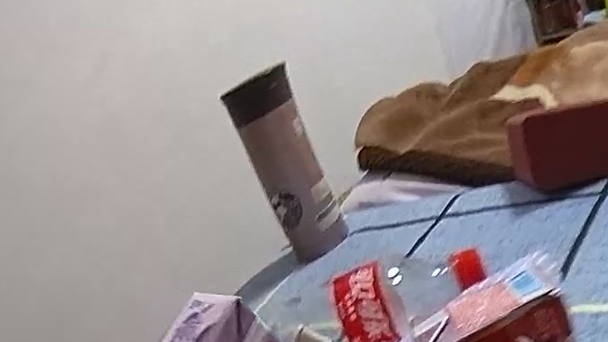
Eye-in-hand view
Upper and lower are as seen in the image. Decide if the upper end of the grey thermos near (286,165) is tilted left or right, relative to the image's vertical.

Left.

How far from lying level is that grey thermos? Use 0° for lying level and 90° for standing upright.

89 degrees.

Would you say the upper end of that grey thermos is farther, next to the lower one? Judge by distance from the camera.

Nope.

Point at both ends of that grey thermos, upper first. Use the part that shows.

(252,76) and (326,253)

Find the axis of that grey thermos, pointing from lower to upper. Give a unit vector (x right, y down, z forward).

(-0.43, -0.89, -0.18)

